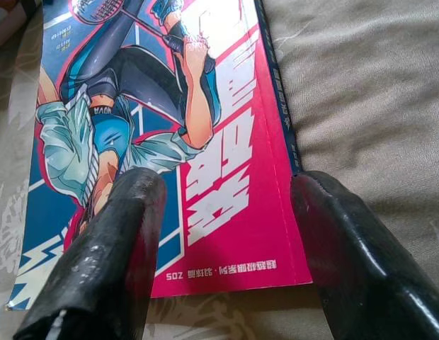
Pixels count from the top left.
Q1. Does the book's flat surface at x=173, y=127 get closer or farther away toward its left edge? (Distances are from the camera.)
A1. farther away

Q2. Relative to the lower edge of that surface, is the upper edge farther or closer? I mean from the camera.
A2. farther

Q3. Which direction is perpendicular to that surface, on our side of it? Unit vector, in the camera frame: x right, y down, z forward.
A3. [-0.42, -0.25, -0.87]

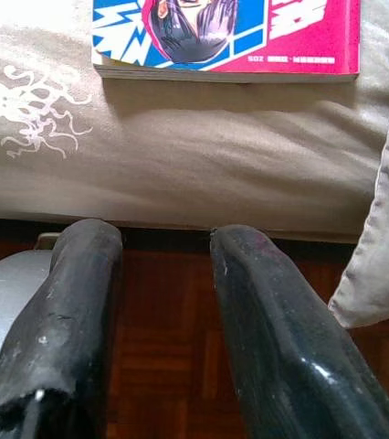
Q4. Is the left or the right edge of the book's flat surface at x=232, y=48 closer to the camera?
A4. the left edge

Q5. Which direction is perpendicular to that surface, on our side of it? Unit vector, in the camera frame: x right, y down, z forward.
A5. [0.11, 0.07, -0.99]

